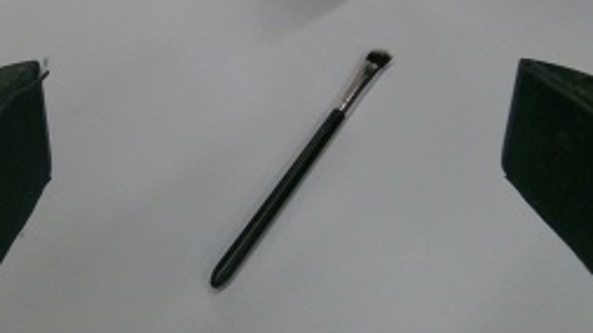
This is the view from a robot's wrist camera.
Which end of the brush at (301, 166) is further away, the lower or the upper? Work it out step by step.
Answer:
Ends: lower (212, 287); upper (384, 50)
Axis, upper to lower (right, down, forward): [-0.52, 0.69, -0.50]
Result: Upper.
